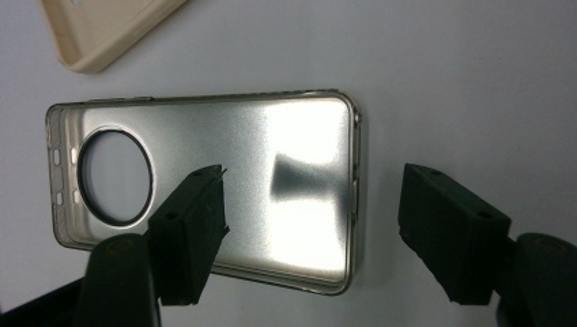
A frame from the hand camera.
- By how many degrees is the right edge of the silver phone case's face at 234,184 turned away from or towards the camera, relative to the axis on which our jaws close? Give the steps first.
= Normal (right, down, forward): [-0.36, 0.07, -0.93]
Line between the fingertips: [1.00, 0.00, 0.00]
Result: Towards by 21°
